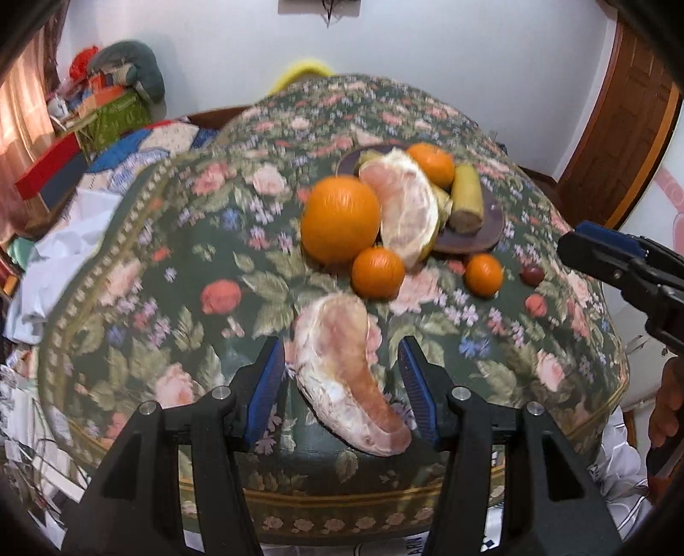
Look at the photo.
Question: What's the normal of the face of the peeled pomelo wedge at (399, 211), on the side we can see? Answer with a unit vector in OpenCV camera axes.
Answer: x=-0.43, y=-0.34, z=-0.84

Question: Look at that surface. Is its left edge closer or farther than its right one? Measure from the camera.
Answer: farther

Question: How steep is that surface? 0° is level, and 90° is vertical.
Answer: 36 degrees

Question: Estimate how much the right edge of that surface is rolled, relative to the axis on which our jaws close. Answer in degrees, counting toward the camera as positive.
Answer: 26

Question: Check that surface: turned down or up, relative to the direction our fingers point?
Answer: up

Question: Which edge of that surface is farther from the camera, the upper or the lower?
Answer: the upper edge

